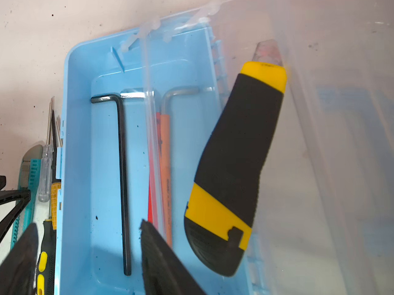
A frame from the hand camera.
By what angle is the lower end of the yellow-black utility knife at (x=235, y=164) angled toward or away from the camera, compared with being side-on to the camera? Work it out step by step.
Ends: lower (x=204, y=266); upper (x=266, y=61)
Axis, upper to lower (right, down, forward): (-0.32, 0.92, -0.21)
Result: toward by 13 degrees
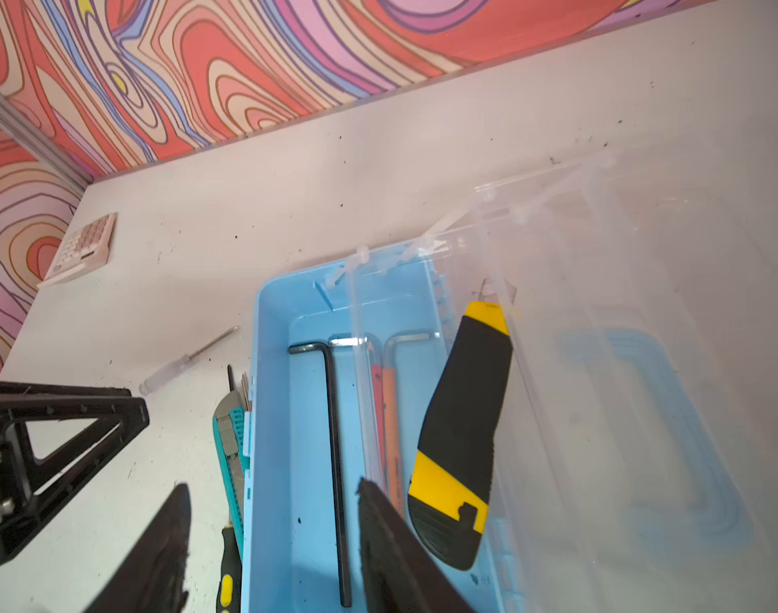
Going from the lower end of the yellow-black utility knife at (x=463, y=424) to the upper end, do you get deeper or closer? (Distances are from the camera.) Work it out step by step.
Ends: upper (x=490, y=302); lower (x=433, y=557)
Axis, lower to upper (right, down, forward): (0.28, -0.86, 0.43)
Result: deeper
